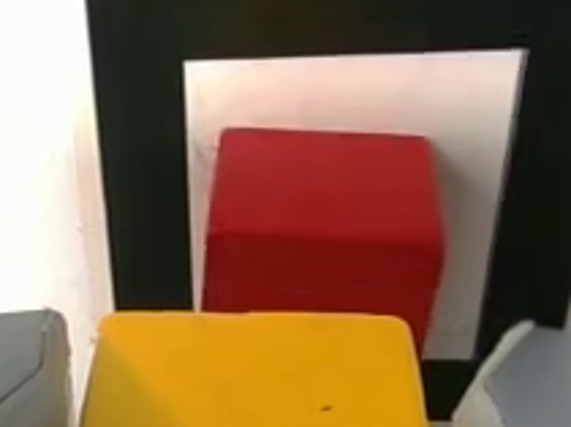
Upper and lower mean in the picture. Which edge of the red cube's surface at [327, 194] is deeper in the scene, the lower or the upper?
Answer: Upper
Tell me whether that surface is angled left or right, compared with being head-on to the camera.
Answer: Right
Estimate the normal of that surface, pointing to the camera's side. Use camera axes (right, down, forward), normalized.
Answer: [0.08, -0.87, -0.49]
